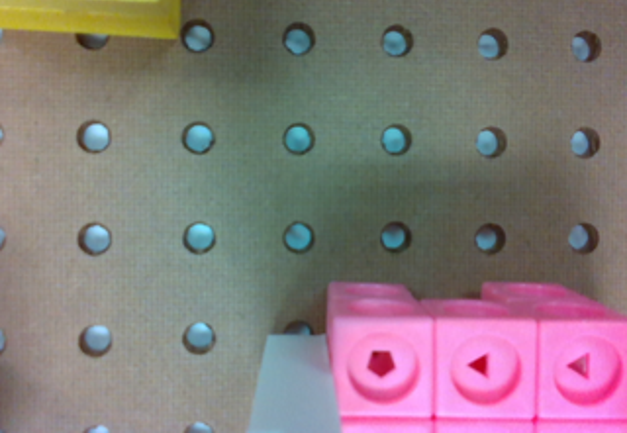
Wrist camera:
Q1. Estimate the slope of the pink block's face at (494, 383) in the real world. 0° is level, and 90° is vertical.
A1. 4°.

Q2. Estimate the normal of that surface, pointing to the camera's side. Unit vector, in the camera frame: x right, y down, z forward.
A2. [0.03, 0.02, -1.00]

